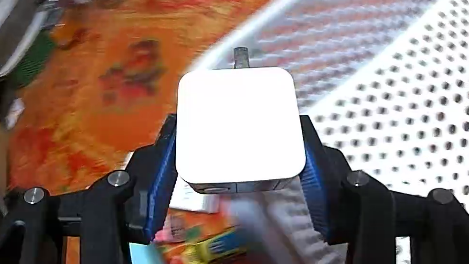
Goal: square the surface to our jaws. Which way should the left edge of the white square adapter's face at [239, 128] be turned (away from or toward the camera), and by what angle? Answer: turn it 1° away from the camera
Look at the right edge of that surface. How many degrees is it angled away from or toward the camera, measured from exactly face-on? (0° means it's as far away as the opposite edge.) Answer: 2° away from the camera
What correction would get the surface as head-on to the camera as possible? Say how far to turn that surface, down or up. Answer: turn it 21° down
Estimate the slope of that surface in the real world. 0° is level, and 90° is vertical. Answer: 26°
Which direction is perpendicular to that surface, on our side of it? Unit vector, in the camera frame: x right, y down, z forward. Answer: x=0.02, y=-0.35, z=-0.94
